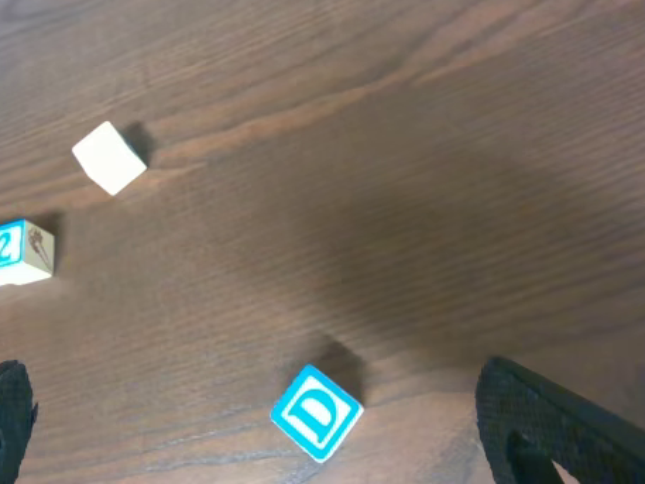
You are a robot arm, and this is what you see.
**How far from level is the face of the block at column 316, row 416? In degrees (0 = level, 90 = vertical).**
1 deg

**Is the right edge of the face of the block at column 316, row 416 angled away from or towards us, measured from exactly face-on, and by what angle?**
7 deg towards us

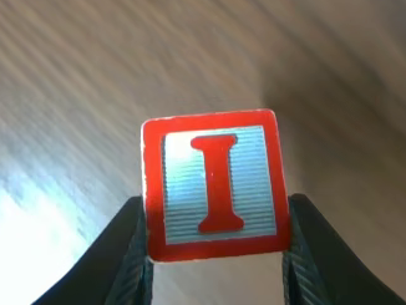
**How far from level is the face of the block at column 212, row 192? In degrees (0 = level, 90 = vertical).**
7 deg

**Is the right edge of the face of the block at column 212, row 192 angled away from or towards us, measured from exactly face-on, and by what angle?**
0 deg

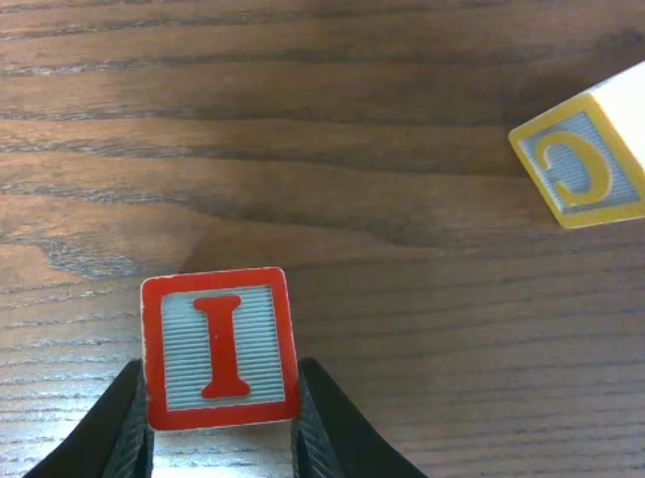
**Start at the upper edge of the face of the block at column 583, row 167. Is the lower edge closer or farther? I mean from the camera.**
Farther

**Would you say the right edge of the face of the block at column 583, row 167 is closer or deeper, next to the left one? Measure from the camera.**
Closer

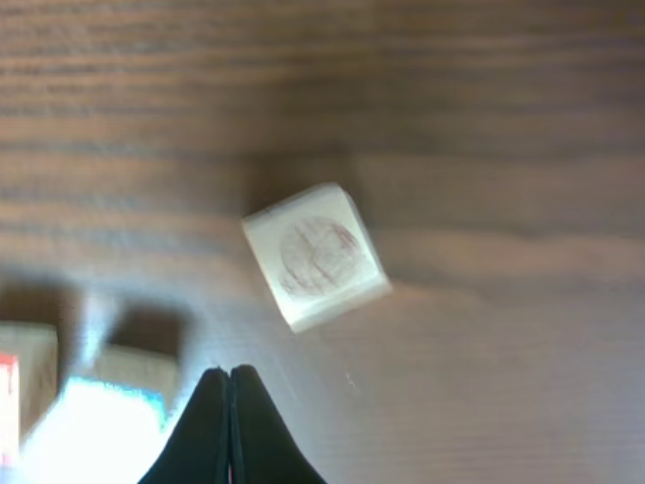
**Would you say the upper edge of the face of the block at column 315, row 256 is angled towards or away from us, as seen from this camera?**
Towards us

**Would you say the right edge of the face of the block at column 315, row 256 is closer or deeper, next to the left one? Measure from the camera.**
Deeper

